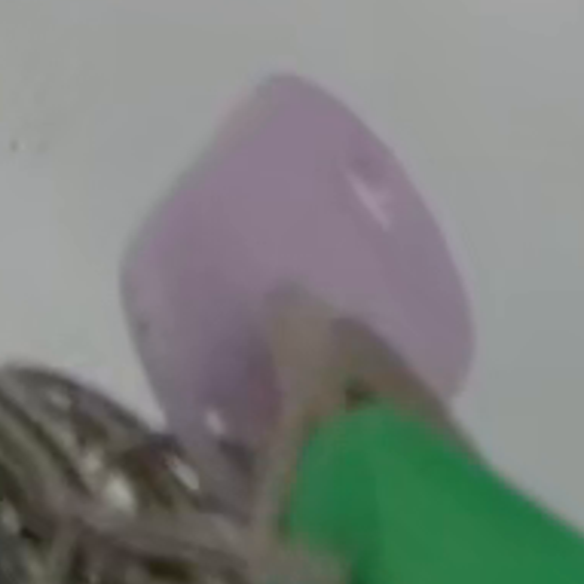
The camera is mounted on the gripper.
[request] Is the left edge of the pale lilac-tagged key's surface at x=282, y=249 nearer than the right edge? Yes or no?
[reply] No
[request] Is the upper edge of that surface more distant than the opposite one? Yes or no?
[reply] Yes
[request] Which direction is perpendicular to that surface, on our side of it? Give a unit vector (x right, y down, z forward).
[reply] [-0.49, -0.37, -0.79]
